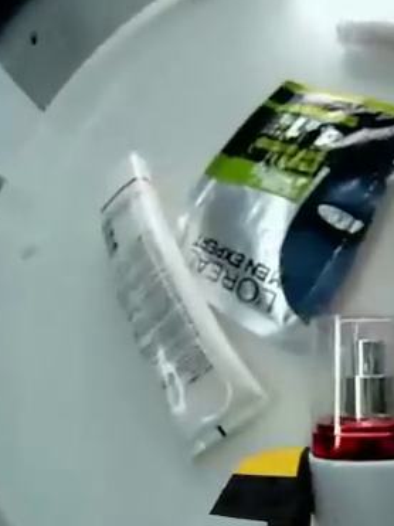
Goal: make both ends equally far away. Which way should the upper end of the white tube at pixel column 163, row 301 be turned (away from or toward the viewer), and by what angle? turn it 32° toward the viewer
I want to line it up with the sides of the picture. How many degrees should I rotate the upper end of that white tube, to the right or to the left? turn it 24° right
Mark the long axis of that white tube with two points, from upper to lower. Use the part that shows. column 117, row 160 and column 236, row 431
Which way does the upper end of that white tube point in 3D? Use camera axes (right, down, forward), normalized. (-0.42, -0.78, 0.47)
